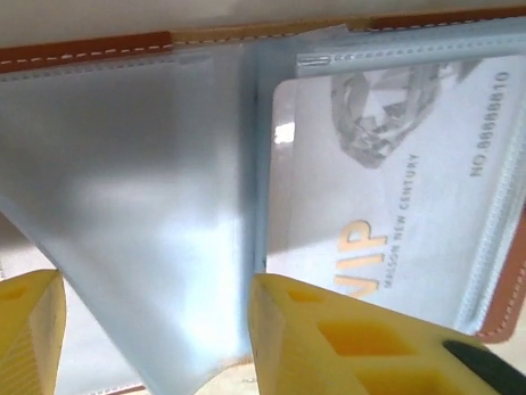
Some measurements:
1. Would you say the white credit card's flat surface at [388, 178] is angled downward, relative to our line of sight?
yep
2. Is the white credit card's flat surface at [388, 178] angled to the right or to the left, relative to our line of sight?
right
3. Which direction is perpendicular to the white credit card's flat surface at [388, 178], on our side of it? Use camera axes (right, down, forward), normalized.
x=0.28, y=0.54, z=-0.79
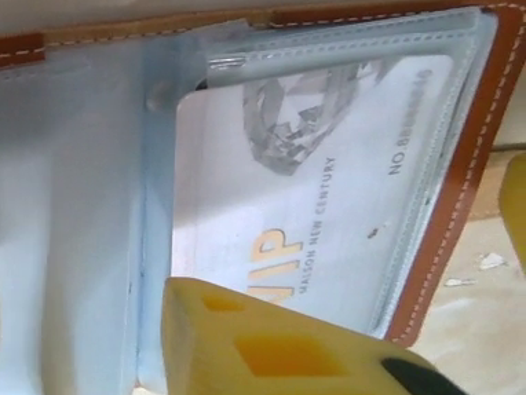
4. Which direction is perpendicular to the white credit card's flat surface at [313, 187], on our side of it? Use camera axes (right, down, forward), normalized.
x=0.48, y=0.60, z=-0.64
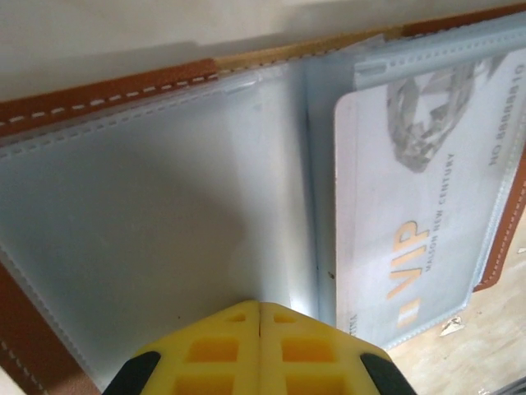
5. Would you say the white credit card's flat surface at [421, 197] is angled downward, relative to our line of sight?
yep
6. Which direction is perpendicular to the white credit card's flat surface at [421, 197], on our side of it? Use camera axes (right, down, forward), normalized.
x=0.37, y=0.43, z=-0.82
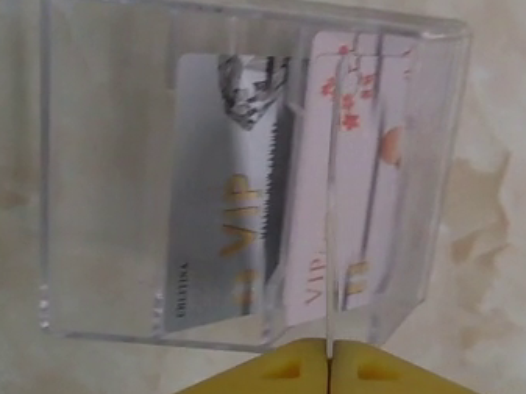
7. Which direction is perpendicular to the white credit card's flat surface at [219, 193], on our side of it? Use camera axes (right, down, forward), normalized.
x=0.51, y=0.33, z=-0.79
